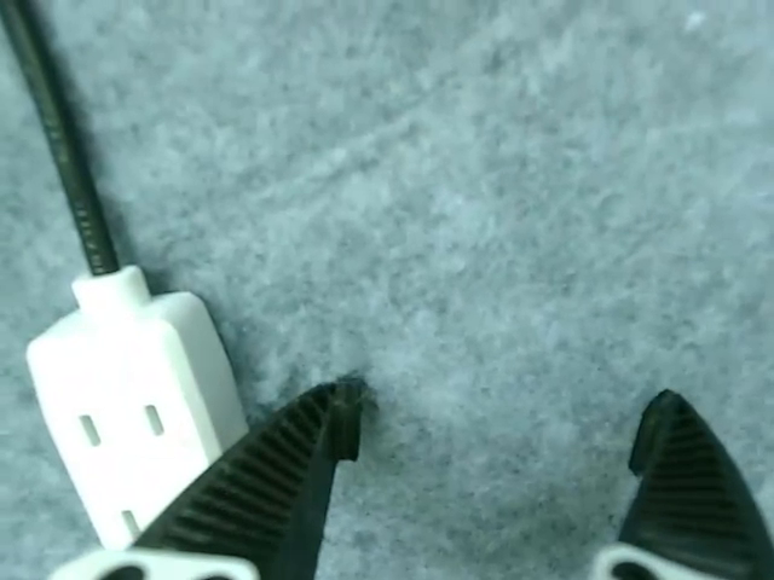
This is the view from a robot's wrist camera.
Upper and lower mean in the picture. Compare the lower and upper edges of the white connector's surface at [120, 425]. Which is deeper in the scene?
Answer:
Lower.
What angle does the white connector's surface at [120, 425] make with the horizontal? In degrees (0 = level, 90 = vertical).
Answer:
2°.
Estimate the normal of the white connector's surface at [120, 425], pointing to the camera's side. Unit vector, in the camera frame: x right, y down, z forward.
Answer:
x=-0.03, y=0.37, z=-0.93
